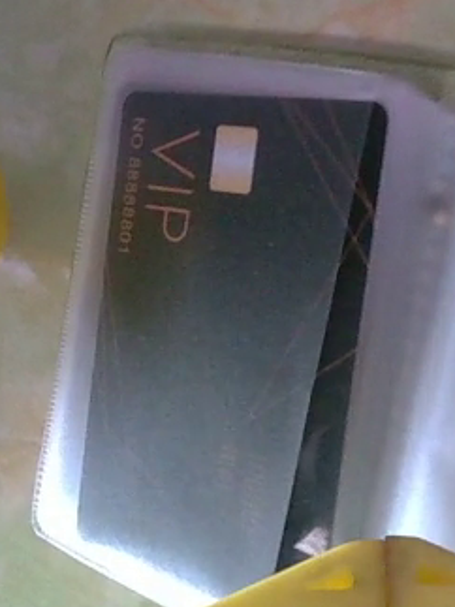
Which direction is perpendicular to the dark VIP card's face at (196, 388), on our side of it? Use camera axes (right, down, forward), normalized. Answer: (-0.55, 0.06, -0.83)
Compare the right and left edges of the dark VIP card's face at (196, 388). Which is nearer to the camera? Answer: right
